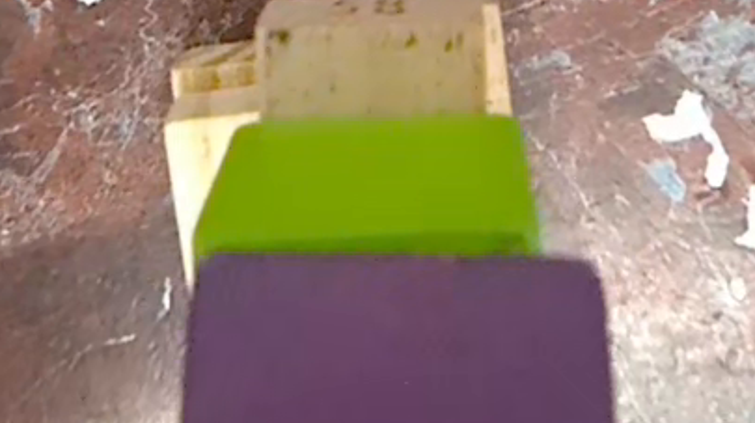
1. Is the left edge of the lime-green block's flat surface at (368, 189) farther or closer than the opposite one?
farther
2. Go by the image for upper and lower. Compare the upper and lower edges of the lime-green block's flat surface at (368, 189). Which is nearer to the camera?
lower
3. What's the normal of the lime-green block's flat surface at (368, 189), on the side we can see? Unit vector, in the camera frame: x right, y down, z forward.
[-0.08, -0.84, -0.54]
